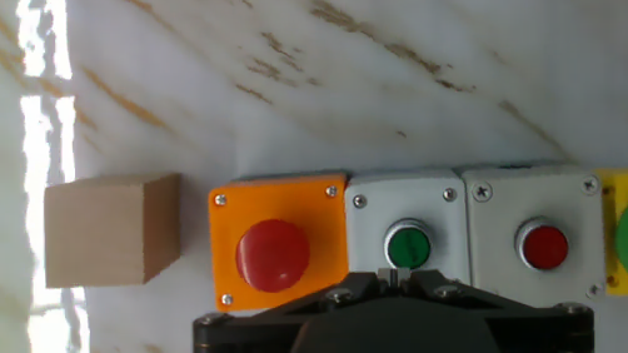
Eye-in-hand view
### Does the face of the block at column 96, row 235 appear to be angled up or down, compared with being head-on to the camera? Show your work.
Normal (right, down, forward): [-0.10, 0.14, -0.98]
Result: down

